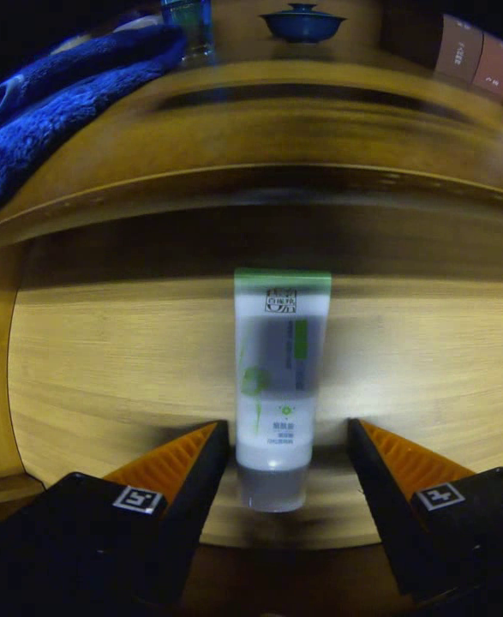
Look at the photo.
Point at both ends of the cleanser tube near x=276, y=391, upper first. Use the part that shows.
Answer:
x=287, y=269 and x=266, y=511
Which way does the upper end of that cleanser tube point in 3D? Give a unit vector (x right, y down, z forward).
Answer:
x=0.09, y=-0.99, z=0.11
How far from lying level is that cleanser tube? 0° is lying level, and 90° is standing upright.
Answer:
5°.
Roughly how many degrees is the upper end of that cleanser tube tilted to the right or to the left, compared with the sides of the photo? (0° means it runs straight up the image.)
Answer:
Right by 5°.
